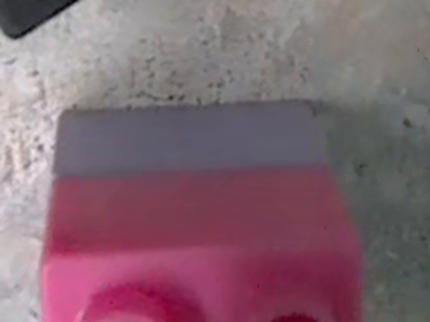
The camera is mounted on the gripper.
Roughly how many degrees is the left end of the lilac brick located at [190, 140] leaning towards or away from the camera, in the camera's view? 2 deg towards
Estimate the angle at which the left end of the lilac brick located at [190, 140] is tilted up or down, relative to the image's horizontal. 2 deg down
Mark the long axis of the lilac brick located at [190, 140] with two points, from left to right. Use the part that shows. [52, 145] and [327, 134]
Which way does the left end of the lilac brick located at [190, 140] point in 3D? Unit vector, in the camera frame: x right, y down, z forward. (-1.00, 0.04, -0.06)
